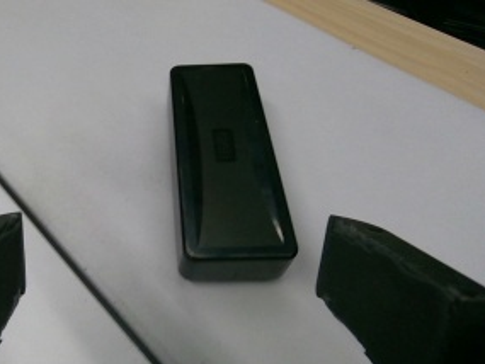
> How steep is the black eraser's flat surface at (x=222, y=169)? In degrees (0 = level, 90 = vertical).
1 deg
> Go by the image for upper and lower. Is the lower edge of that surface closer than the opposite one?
Yep
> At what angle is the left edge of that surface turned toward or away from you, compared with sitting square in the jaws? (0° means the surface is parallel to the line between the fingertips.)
Away by 3 deg
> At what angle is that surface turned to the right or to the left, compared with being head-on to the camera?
Right by 10 deg
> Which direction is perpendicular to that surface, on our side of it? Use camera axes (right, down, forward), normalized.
x=0.19, y=-0.56, z=-0.80
